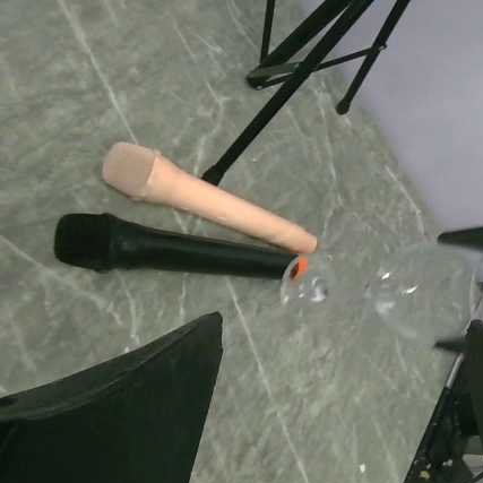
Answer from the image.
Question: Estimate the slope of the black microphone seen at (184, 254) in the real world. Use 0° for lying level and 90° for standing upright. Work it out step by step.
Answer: Ends: right (294, 266); left (54, 238)
Axis, left to right (right, down, forward): [0.81, 0.12, 0.57]
Up: [0.51, -0.29, -0.81]
Result: 5 degrees

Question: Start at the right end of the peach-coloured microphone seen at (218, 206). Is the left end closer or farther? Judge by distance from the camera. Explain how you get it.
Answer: Ends: left (106, 158); right (315, 247)
Axis, right to left (right, down, forward): [-0.81, -0.31, -0.50]
Result: closer

